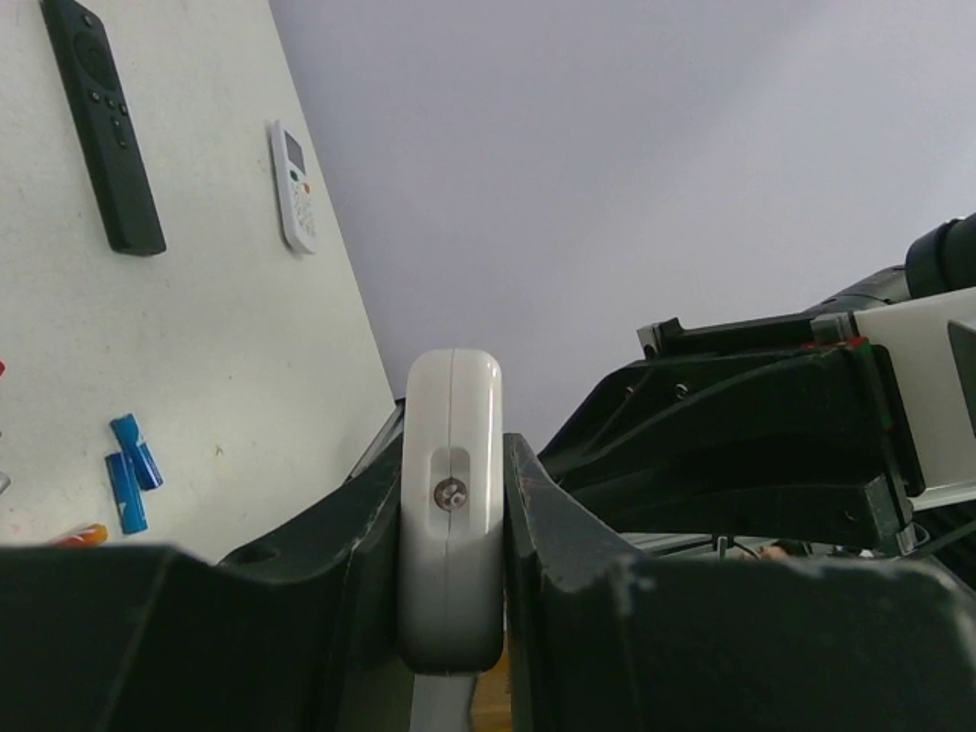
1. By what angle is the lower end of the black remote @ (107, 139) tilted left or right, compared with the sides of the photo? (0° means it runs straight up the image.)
17 degrees right
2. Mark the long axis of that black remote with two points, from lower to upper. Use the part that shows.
(141, 256) and (65, 0)
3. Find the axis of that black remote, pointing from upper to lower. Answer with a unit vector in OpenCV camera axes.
x=0.24, y=0.97, z=0.08
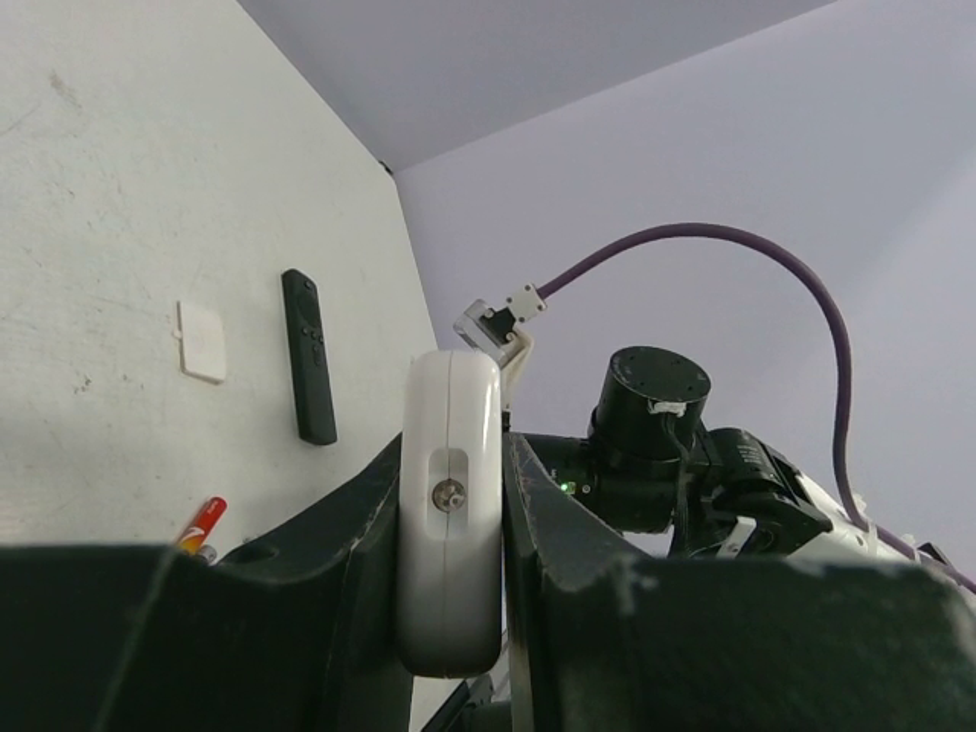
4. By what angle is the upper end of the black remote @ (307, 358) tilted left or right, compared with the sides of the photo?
7 degrees left
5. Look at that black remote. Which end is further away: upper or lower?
upper
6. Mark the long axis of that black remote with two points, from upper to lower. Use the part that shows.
(297, 268) and (318, 446)
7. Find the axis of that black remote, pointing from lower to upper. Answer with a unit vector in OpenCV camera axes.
x=-0.21, y=-0.91, z=0.36
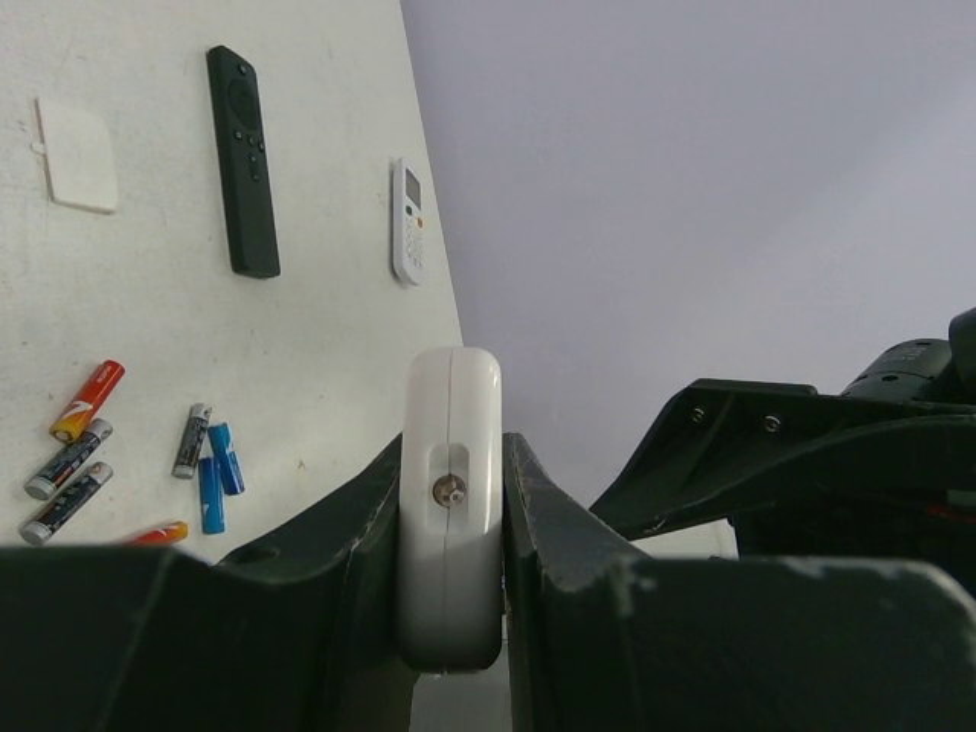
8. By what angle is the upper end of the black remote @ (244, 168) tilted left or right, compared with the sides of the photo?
7 degrees left
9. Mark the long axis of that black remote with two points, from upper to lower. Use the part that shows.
(229, 46) and (258, 278)
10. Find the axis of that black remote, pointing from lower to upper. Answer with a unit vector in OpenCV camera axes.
x=-0.13, y=-0.99, z=0.01
